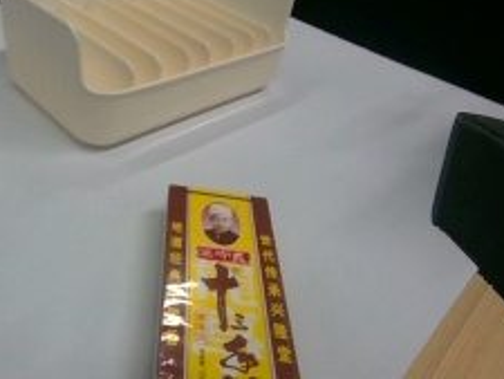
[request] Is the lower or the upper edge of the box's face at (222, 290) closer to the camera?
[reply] Lower
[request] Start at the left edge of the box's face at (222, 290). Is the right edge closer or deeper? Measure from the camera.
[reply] Deeper
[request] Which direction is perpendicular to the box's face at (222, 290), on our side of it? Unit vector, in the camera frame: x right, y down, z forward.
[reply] [0.25, -0.76, -0.60]
